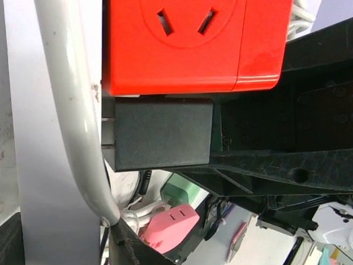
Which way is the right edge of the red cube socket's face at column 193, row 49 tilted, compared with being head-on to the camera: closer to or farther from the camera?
Farther from the camera
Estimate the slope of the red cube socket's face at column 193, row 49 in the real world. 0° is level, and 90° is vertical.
48 deg
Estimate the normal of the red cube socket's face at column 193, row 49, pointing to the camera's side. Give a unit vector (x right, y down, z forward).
(0.27, 0.24, -0.93)
